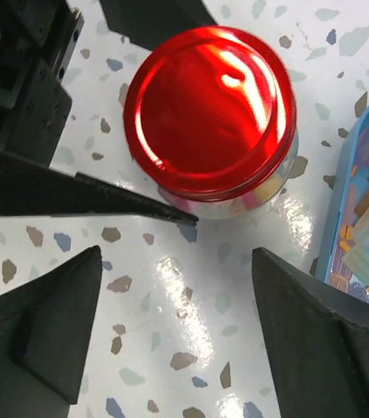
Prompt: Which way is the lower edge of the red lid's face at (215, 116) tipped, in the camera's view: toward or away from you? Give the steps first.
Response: Normal (right, down, forward): (-0.24, -0.10, -0.97)
Result: Toward.

